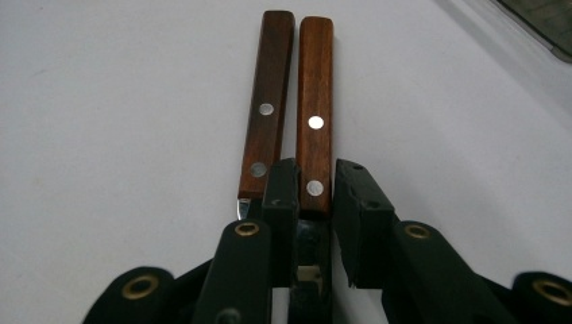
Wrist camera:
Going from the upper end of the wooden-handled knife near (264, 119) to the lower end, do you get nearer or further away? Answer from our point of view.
nearer
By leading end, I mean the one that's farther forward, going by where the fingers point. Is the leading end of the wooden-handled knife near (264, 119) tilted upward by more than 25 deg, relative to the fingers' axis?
yes
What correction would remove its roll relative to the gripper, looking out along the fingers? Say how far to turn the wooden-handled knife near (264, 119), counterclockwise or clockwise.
turn it 7 deg CCW
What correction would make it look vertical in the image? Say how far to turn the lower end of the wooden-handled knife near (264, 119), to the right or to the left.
turn it 8 deg right
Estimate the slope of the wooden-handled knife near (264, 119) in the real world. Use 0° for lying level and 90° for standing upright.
2 deg
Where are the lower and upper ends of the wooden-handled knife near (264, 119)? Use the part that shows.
(250, 219) and (280, 10)
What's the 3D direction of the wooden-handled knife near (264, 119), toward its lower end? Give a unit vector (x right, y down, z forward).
(-0.09, 0.90, -0.42)
